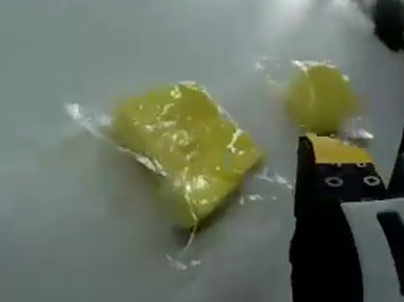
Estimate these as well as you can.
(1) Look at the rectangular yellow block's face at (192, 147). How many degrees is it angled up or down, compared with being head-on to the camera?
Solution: Up by 30°
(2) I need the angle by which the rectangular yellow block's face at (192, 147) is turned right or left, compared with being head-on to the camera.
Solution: Right by 29°
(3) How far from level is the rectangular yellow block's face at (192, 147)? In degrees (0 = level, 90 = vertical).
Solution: 1°
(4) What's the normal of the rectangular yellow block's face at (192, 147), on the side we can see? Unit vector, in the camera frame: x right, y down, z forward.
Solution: x=0.46, y=-0.44, z=-0.77
